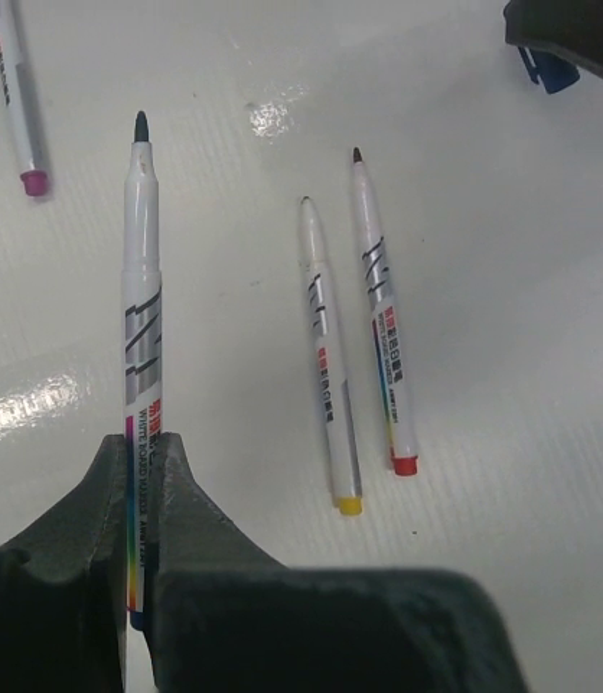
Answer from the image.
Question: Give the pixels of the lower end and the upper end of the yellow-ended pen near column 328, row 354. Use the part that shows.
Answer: column 351, row 516 and column 305, row 196

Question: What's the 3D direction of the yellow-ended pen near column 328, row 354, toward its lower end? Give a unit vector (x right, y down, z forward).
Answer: x=0.14, y=0.99, z=-0.03

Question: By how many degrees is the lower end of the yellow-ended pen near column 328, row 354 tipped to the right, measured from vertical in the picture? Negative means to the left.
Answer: 8

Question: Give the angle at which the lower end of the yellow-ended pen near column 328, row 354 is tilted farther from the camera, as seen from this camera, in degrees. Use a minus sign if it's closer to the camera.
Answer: -1

